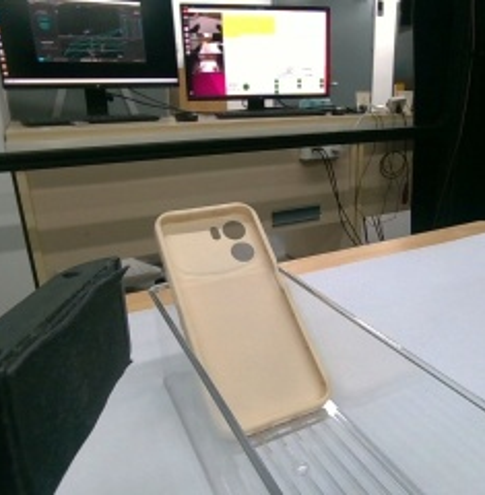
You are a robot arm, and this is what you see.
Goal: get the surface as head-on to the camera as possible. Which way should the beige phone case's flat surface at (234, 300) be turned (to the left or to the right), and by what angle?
turn it left by 8°
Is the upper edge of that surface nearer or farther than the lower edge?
farther
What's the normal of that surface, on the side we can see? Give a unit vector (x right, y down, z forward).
[0.13, -0.58, -0.80]
